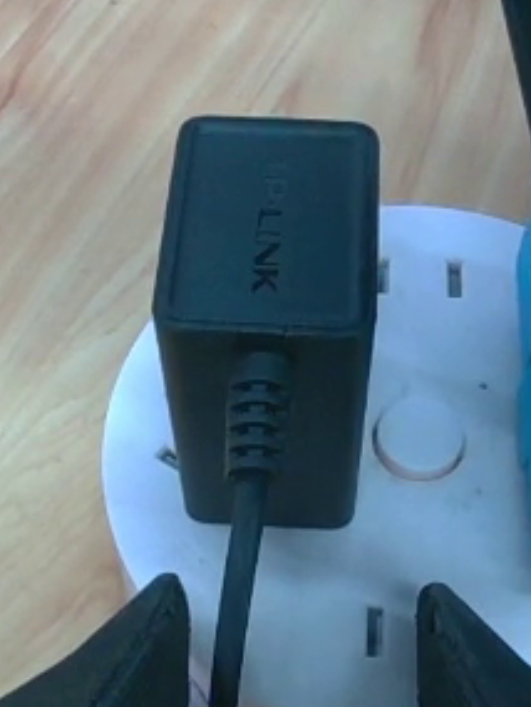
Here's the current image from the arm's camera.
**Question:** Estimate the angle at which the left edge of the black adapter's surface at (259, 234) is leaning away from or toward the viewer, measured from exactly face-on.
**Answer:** 4 degrees away

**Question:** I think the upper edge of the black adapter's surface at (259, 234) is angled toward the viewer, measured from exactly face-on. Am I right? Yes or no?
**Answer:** no

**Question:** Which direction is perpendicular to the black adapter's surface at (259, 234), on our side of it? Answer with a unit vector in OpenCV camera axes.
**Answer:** [-0.05, -0.56, -0.83]

